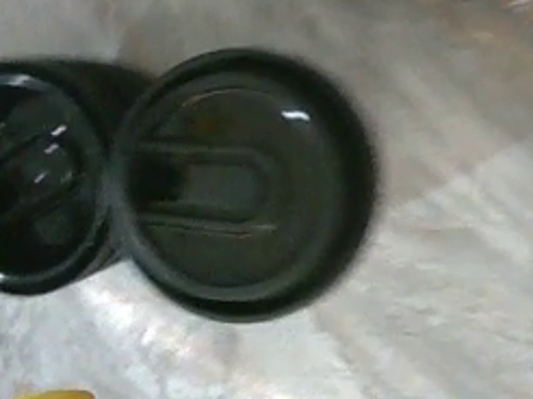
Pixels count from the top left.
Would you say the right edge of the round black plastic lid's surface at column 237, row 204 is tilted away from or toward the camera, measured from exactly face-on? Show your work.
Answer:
Normal (right, down, forward): (-0.26, 0.04, -0.96)
Result: toward the camera
